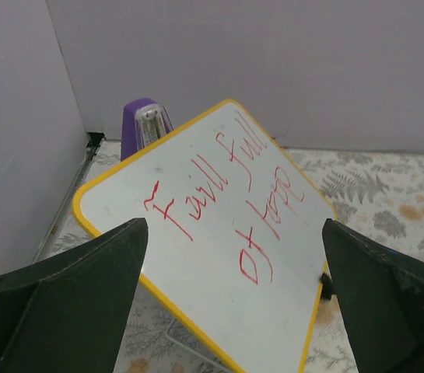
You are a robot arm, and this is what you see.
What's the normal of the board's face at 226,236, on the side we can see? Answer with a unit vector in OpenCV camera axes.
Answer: x=0.58, y=-0.50, z=-0.64
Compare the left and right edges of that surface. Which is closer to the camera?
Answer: left
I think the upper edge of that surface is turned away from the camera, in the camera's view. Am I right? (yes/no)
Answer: yes
